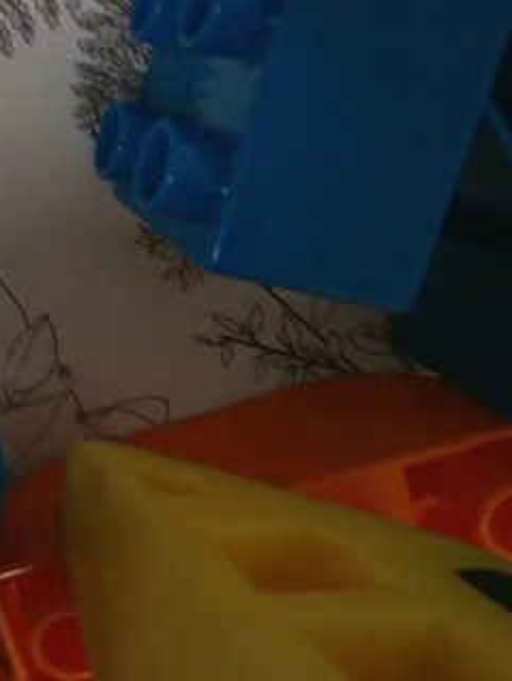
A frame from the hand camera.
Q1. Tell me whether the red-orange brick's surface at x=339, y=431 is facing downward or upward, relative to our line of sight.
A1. Up

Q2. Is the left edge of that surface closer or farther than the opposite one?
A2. Farther

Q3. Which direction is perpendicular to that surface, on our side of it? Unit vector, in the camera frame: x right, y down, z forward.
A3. (-0.16, -0.87, -0.46)

